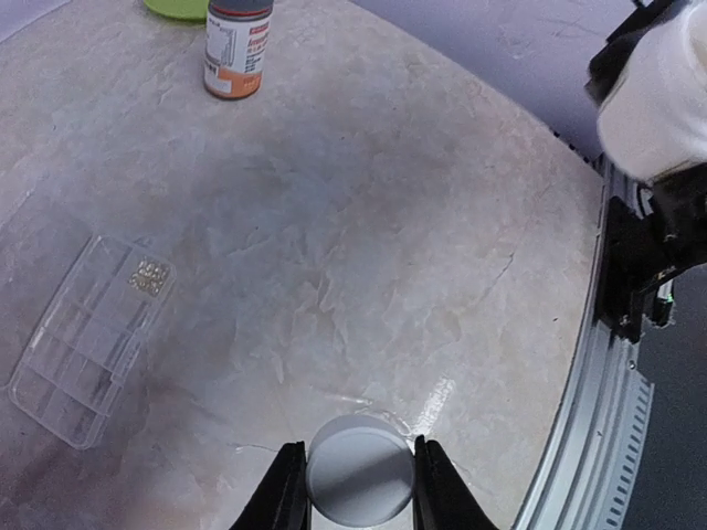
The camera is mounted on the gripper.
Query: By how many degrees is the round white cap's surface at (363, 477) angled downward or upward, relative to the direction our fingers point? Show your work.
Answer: Normal (right, down, forward): (-0.03, -0.20, -0.98)
Fingers: (0.00, -0.44, 0.90)
Result: Upward by 38°
